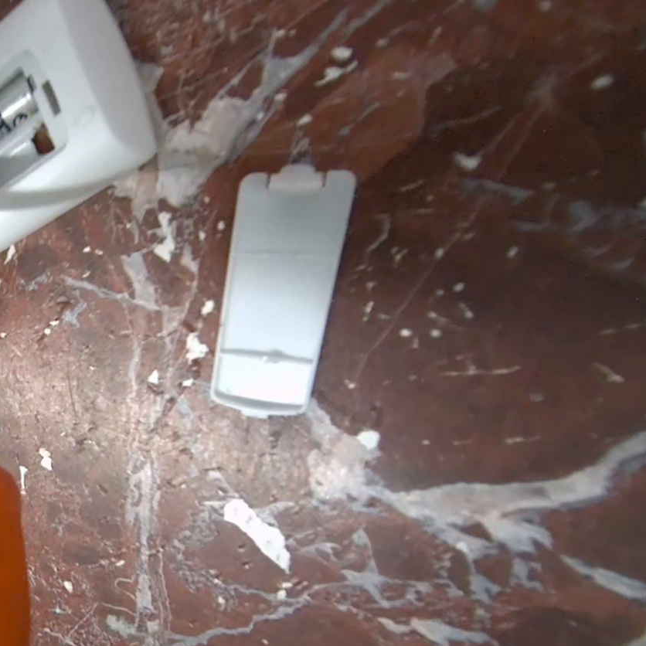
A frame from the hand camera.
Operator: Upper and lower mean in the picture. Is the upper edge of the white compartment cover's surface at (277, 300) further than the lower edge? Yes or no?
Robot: no
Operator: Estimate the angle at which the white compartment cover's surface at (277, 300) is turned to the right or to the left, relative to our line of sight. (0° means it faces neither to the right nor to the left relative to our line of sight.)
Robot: left by 3°
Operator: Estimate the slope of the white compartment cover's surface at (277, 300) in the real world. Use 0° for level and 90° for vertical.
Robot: 2°
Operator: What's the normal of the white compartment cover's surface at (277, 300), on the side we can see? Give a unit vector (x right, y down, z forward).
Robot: (0.00, 0.27, -0.96)
